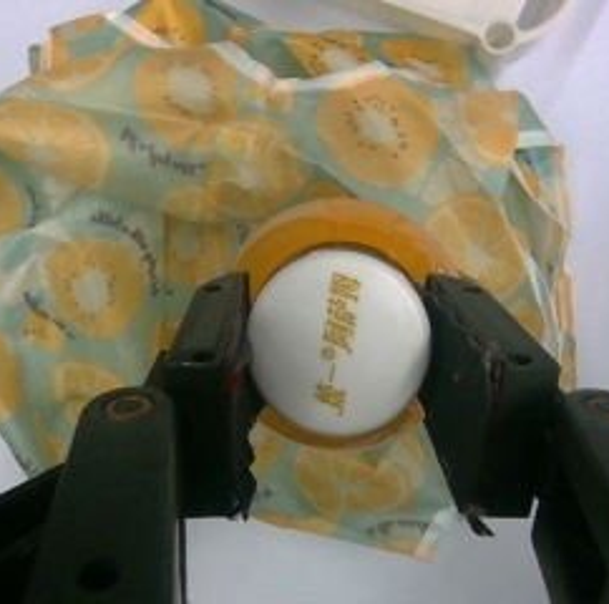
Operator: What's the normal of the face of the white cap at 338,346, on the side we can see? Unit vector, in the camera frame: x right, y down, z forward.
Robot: (-0.10, 0.10, -0.99)
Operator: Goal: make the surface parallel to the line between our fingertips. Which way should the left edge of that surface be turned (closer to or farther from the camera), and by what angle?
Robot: turn it closer to the camera by 7°
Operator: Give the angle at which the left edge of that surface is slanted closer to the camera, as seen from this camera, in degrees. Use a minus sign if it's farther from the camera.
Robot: -2
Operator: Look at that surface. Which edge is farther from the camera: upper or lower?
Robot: lower
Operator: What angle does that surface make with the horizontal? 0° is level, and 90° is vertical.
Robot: 4°
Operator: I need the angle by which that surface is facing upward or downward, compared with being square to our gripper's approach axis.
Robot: up by 12°
